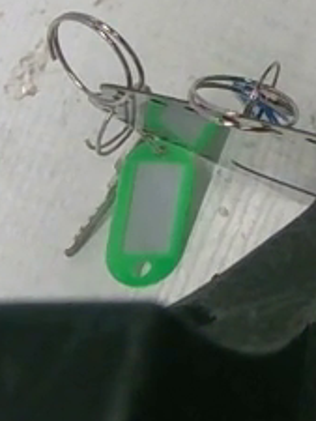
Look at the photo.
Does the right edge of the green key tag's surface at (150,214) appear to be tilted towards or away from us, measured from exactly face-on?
Towards.
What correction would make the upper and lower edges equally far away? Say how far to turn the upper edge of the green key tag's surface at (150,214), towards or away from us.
Turn it towards us by 5°.
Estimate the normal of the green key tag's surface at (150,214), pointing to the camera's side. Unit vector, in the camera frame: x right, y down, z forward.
[-0.23, -0.10, -0.97]
